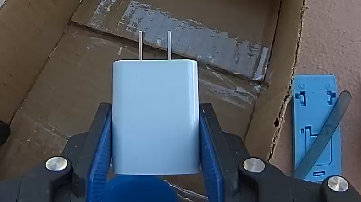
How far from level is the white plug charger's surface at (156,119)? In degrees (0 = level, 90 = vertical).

14°

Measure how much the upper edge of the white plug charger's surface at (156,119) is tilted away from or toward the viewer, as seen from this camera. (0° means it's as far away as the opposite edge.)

0°

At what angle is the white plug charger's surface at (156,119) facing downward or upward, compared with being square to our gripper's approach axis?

32° upward

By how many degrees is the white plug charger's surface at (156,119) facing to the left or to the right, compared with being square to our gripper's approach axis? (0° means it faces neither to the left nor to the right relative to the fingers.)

2° to the left

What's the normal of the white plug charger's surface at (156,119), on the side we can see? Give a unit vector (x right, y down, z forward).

x=0.07, y=-0.07, z=-1.00

